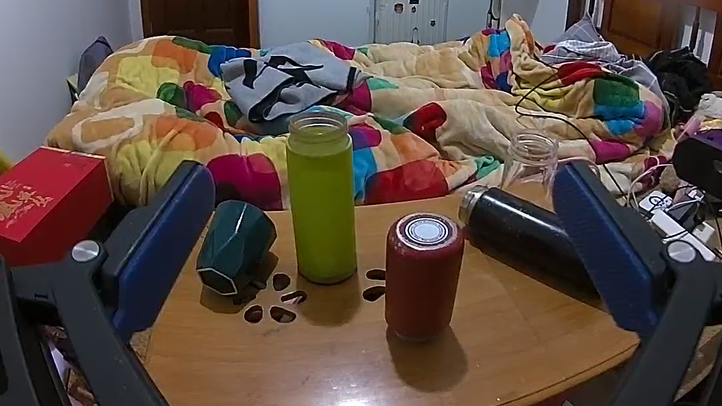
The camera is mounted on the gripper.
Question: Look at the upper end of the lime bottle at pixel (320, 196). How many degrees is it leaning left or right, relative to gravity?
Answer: Left by 2 deg.

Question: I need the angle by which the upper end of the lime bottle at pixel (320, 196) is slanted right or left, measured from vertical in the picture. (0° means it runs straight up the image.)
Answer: Left by 5 deg.

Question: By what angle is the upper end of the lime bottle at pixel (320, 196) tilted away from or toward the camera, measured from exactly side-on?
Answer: Toward by 33 deg.

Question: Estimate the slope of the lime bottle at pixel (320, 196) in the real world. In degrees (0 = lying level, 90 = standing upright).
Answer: 86 deg.

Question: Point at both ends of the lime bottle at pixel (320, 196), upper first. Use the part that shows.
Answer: (314, 108) and (329, 283)

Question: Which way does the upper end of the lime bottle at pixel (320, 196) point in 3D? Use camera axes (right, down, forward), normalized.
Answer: (-0.03, -0.84, -0.54)

